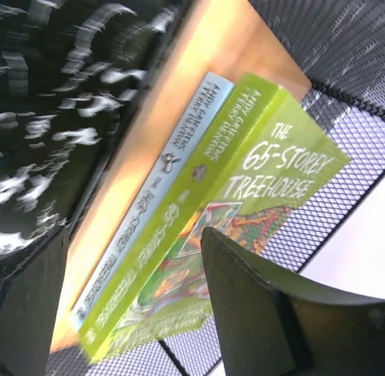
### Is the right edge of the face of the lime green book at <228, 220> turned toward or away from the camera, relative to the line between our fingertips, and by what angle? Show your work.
Normal (right, down, forward): [0.62, 0.56, -0.55]
Line between the fingertips: [0.99, -0.01, 0.17]
Result: 31° away from the camera.

